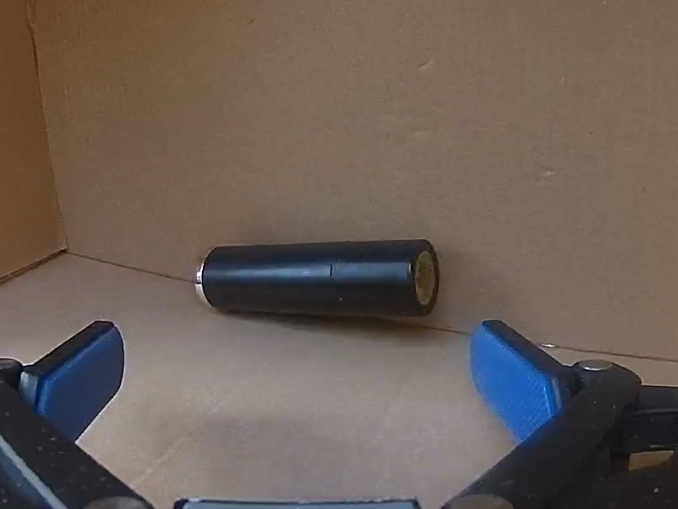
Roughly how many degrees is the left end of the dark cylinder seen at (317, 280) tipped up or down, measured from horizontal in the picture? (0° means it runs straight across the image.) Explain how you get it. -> Ends: left (196, 282); right (438, 276)
Result: 1 degree down
